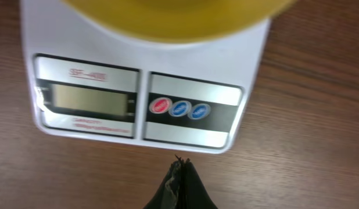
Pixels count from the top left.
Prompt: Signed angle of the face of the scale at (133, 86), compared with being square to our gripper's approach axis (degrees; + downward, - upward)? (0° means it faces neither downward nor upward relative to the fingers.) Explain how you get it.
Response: Normal (right, down, forward): [0.03, 0.39, -0.92]
Fingers: [0.04, -0.44, 0.90]
Result: -3

